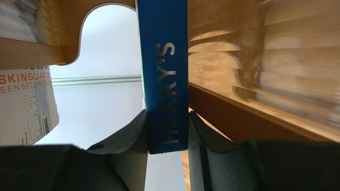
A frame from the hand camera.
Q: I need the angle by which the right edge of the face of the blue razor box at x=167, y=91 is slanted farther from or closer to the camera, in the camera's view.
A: farther from the camera by 7°
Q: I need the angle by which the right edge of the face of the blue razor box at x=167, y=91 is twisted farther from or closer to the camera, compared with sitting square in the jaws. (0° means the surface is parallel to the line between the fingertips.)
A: farther from the camera by 7°
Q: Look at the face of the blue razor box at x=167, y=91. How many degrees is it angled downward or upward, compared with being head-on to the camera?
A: downward by 13°
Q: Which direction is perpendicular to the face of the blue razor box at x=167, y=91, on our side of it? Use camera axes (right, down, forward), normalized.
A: [0.13, 0.25, -0.96]
